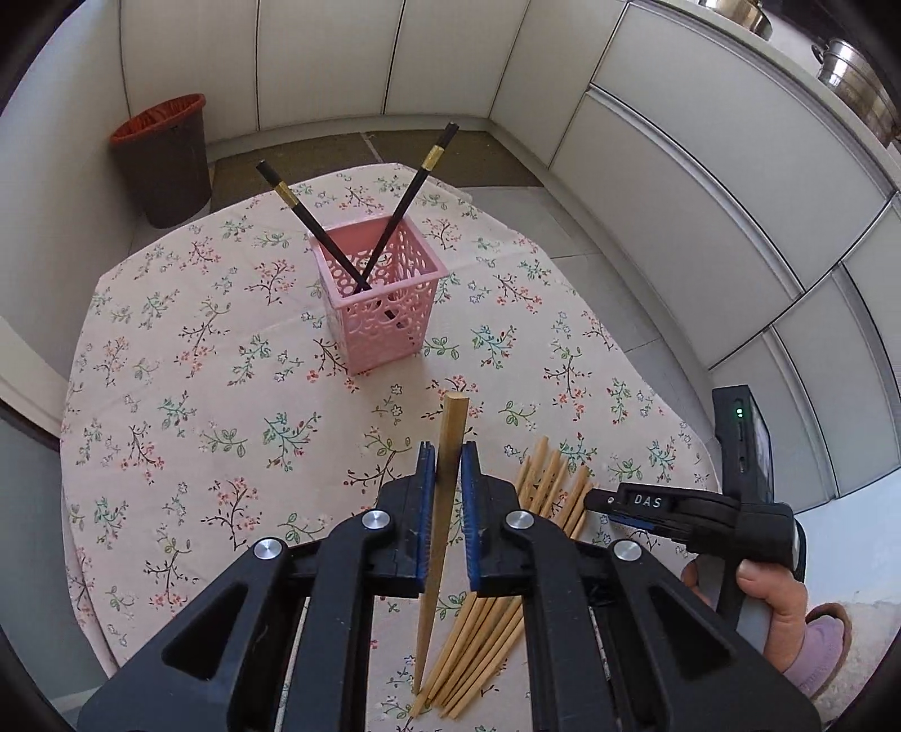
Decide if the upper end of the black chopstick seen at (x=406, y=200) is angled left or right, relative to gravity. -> Right.
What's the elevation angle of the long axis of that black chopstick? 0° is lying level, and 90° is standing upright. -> 55 degrees.
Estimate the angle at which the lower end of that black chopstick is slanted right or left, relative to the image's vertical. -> Left by 31 degrees.
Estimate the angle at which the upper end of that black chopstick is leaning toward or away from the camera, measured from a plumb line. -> Away by 29 degrees.
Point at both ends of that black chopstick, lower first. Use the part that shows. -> (x=363, y=279) and (x=455, y=123)
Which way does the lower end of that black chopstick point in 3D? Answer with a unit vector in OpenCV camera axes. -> [-0.52, 0.75, 0.41]
